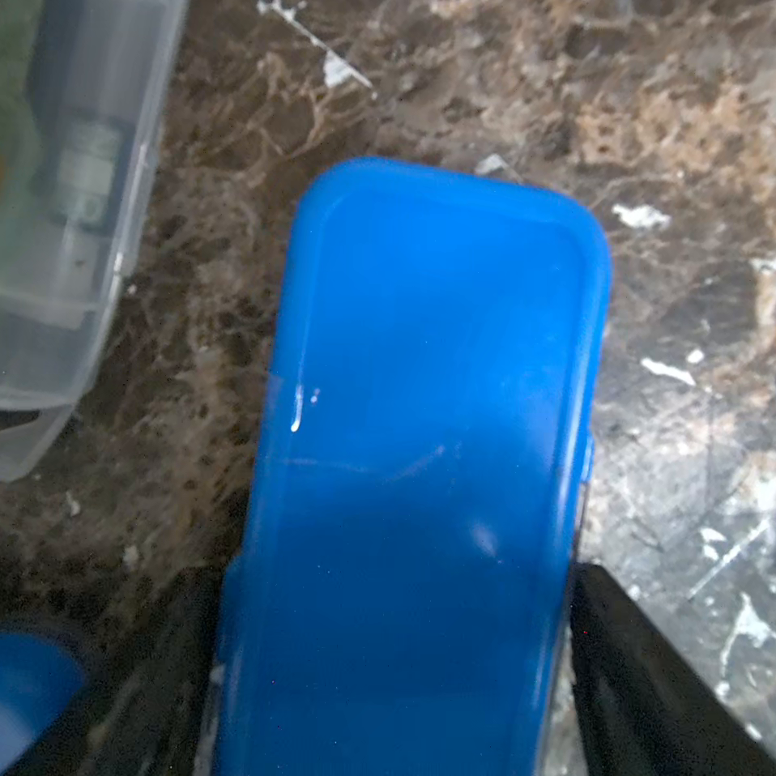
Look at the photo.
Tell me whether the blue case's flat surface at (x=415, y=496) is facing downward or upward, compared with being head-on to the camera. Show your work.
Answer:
Normal (right, down, forward): x=0.01, y=0.16, z=-0.99
Result: downward
